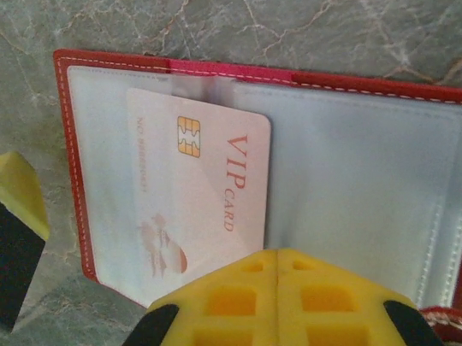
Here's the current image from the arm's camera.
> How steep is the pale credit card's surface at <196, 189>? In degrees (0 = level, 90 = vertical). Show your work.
Normal (right, down, forward): x=-0.59, y=0.32, z=-0.75
Up: x=-0.57, y=0.34, z=-0.75
Result: 1 degree
